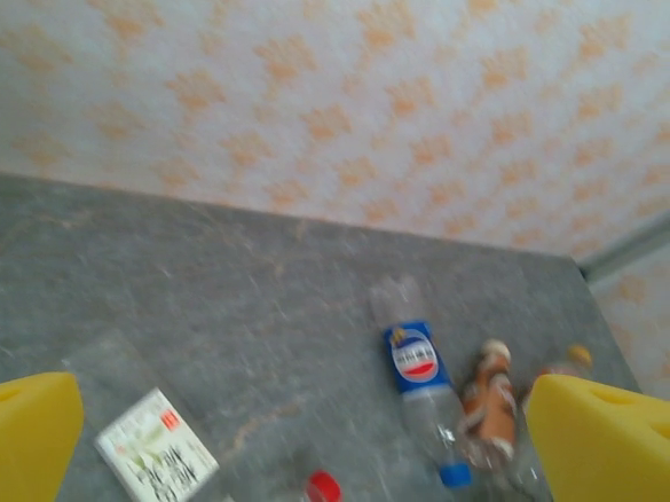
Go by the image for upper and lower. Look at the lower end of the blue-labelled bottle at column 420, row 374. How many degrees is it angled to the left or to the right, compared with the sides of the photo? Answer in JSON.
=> {"direction": "right", "degrees": 17}
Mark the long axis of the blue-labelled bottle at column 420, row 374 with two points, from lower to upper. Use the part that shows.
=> column 455, row 488 and column 391, row 276
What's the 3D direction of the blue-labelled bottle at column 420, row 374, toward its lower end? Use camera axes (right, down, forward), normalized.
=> x=0.22, y=0.90, z=-0.38
